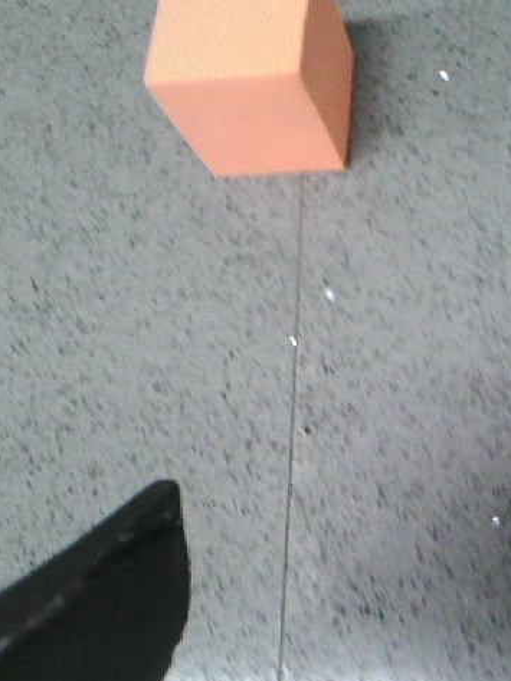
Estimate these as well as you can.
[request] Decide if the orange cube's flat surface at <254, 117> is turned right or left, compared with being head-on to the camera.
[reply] left
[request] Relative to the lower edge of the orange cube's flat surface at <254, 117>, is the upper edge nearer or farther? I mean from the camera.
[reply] nearer
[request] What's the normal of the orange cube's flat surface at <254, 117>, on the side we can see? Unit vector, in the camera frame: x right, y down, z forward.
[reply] x=-0.10, y=0.94, z=-0.32
